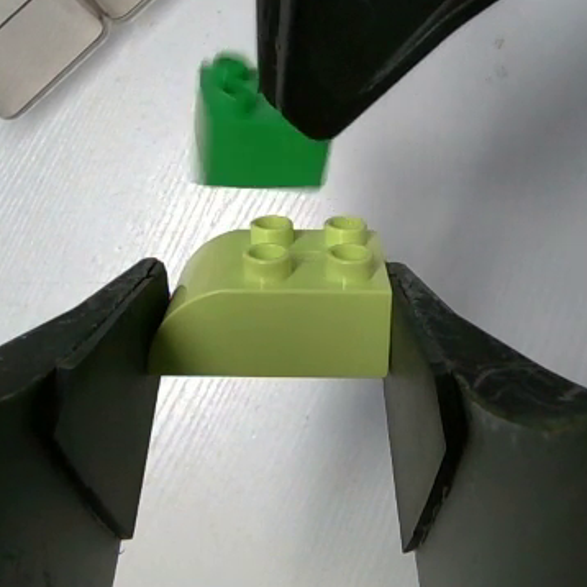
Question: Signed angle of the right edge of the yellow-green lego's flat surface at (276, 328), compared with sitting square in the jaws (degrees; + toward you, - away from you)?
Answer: 1

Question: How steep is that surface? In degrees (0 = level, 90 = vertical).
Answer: 33 degrees

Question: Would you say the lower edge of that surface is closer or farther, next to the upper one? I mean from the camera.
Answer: Farther

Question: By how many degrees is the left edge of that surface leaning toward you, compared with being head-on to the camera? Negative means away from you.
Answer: -3

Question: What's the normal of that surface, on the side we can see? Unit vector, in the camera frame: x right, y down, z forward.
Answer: x=-0.03, y=0.49, z=-0.87

